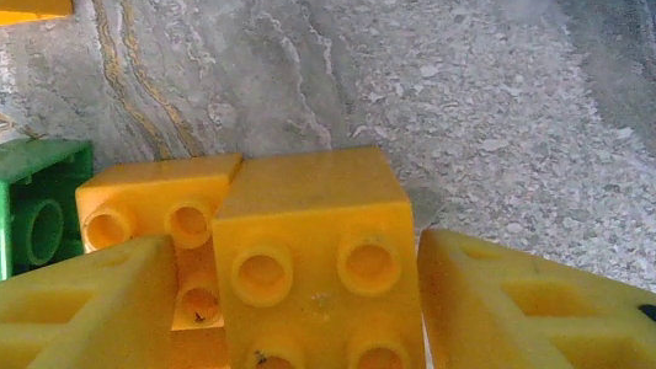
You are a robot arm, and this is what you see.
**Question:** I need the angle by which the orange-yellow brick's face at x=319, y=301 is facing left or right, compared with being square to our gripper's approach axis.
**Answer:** 1 degree left

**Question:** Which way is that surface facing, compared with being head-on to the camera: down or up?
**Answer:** down

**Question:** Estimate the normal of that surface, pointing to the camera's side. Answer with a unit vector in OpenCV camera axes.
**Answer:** (0.05, 0.24, -0.97)

